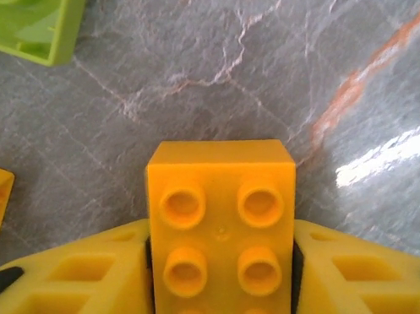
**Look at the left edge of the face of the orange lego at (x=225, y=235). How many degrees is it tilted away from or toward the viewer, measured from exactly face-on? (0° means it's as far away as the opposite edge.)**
0°.

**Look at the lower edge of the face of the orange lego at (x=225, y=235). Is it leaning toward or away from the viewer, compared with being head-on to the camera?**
Away from the viewer.

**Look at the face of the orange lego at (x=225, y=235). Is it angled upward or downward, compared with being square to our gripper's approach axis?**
Upward.

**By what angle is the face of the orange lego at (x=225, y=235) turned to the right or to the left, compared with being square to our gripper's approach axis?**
0°.

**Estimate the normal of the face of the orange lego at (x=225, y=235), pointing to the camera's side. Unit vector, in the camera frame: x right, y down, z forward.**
x=-0.04, y=0.26, z=-0.97

